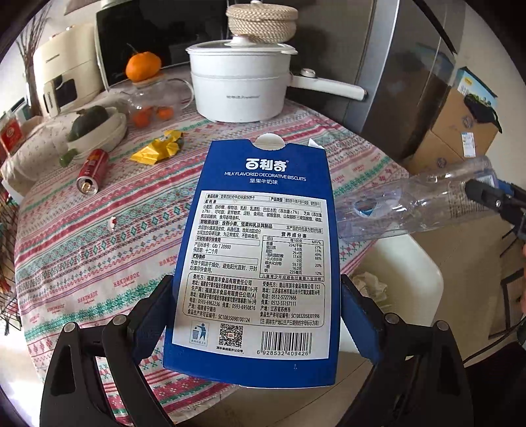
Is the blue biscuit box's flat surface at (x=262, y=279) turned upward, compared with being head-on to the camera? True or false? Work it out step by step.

Normal (right, down, forward): [0.03, -0.48, -0.88]
Result: true

